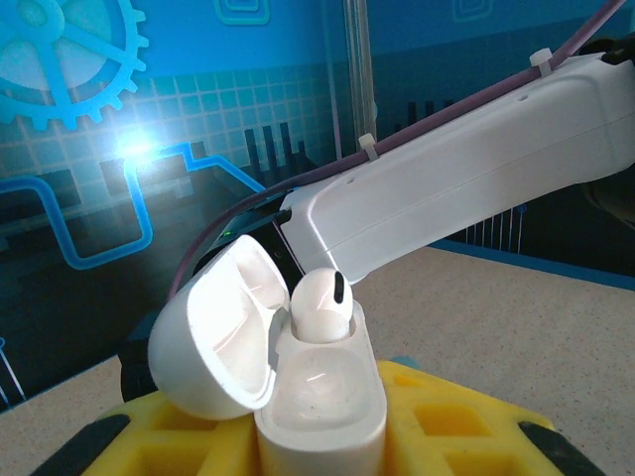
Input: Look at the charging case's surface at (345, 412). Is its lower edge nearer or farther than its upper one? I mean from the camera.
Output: nearer
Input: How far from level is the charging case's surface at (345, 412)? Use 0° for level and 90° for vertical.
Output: 6°
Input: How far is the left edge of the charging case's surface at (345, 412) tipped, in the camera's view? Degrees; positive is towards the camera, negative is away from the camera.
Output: 0
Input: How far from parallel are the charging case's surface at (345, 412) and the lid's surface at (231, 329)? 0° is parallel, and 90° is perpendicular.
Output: 63°
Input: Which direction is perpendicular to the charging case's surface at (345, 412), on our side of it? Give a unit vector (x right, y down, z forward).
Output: (-0.03, -0.95, -0.31)
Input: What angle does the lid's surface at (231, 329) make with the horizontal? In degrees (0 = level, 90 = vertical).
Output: 68°
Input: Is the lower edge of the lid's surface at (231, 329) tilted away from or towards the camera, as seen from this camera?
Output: towards
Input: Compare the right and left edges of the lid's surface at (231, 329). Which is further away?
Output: right
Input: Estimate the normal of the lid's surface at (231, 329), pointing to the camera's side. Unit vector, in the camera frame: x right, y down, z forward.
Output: (0.88, -0.47, -0.13)
